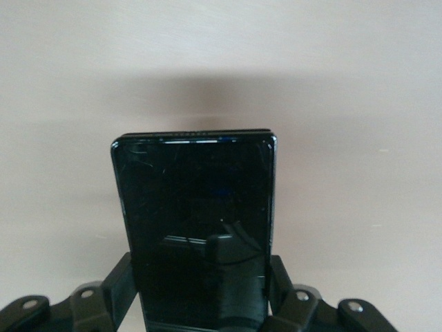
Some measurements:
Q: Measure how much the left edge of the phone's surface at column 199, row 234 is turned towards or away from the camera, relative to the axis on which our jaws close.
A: Away by 2 degrees
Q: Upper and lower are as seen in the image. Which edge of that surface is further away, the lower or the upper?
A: Lower
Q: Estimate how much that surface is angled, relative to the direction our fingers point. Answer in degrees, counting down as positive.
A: 13
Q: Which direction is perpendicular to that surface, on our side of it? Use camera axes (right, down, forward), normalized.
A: x=-0.03, y=0.33, z=-0.94
